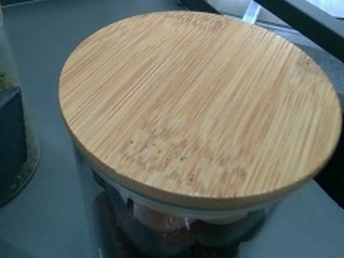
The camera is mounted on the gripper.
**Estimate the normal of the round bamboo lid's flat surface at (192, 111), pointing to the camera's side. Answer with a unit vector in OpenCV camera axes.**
x=0.10, y=-0.65, z=-0.75

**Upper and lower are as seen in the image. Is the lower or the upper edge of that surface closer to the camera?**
the lower edge

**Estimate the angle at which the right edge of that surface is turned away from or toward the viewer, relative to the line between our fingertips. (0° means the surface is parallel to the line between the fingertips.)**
1 degree away from the viewer

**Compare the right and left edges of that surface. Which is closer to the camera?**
the left edge

